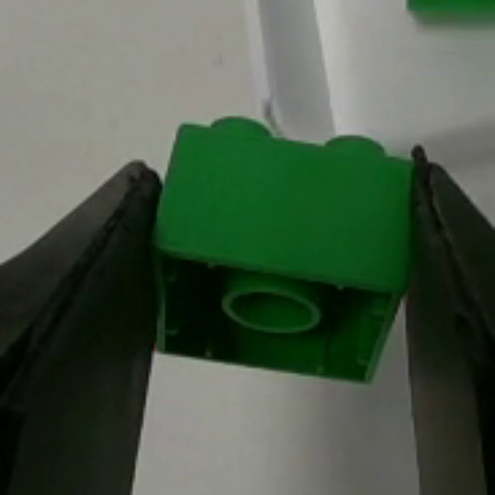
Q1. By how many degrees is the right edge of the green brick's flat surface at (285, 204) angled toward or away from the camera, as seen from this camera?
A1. Away by 3°

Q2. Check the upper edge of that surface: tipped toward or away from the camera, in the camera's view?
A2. Away

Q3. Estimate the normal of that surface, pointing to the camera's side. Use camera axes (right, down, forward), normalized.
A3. (0.02, -0.29, -0.96)

